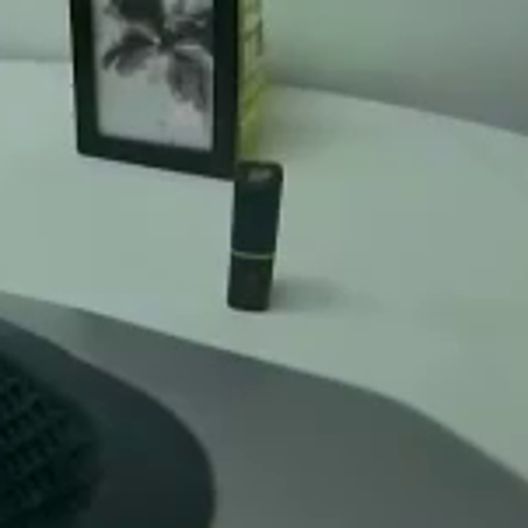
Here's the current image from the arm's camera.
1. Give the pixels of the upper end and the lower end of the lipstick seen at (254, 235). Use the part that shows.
(260, 162) and (245, 310)
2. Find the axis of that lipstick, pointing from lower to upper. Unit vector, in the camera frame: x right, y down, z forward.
(0.10, -0.76, -0.65)
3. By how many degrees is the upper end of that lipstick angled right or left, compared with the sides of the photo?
Right by 6 degrees
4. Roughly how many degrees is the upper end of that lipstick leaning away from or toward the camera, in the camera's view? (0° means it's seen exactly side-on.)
Toward by 38 degrees
